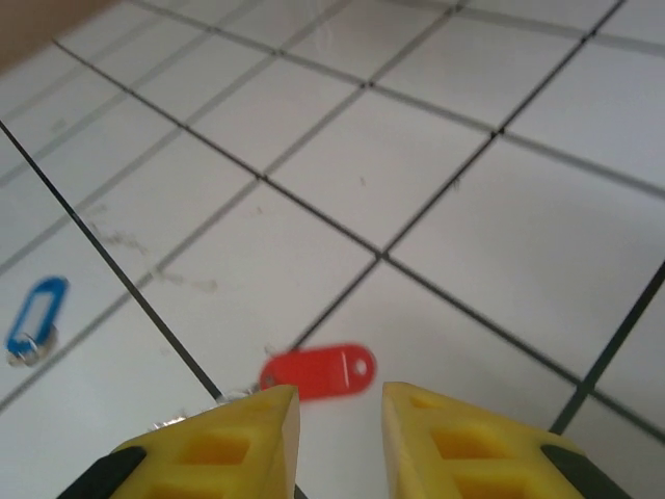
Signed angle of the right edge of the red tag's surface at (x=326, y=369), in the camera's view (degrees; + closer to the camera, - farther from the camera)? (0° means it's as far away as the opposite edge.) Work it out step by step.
Normal (right, down, forward): (-0.19, -0.56, -0.81)
Result: 12

